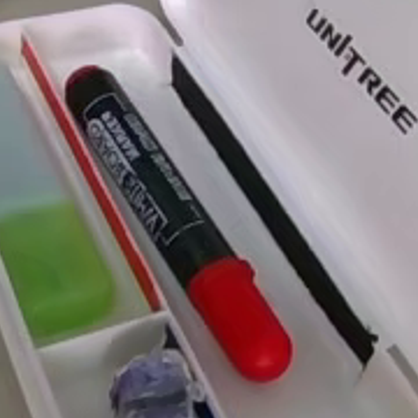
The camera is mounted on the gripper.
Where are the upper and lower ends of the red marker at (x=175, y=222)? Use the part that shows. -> (x=74, y=72) and (x=279, y=376)
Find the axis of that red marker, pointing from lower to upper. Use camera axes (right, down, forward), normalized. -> (-0.48, -0.68, 0.56)
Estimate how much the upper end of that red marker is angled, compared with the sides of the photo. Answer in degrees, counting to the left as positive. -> 34
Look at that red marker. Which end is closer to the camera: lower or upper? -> Lower
